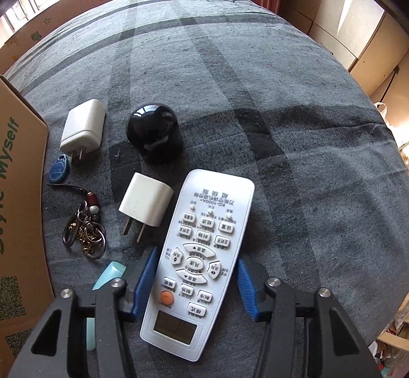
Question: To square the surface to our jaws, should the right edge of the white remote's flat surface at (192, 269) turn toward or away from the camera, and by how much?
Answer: Turn it away from the camera by 14 degrees

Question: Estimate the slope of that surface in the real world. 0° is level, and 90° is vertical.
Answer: 10 degrees

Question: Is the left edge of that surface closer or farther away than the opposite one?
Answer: Farther away

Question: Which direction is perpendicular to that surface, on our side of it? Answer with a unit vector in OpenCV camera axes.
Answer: [-0.19, -0.28, -0.94]

